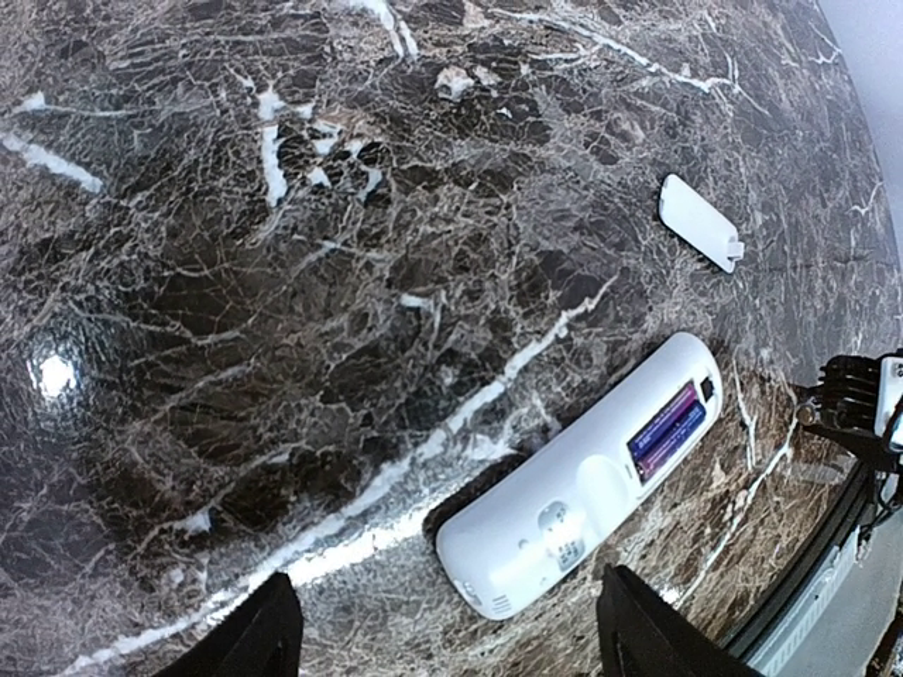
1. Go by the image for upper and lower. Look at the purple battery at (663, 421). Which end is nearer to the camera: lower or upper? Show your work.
Ends: upper (696, 387); lower (630, 454)
Axis, lower to upper (right, down, forward): (0.79, -0.48, 0.39)
Result: lower
